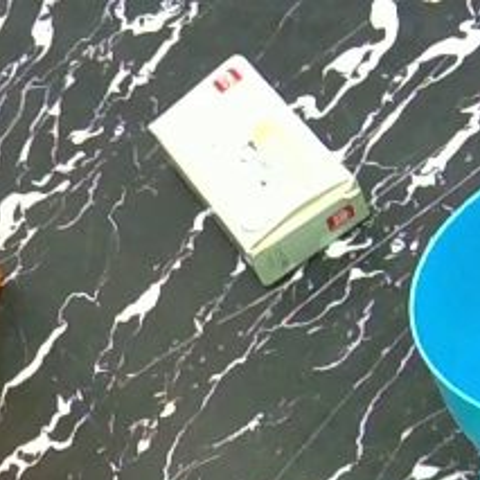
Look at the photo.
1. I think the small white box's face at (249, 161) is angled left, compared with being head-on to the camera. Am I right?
Yep
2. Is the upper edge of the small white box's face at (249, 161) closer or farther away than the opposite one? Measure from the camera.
Farther away
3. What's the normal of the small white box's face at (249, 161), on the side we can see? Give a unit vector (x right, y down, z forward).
[-0.35, -0.52, -0.78]
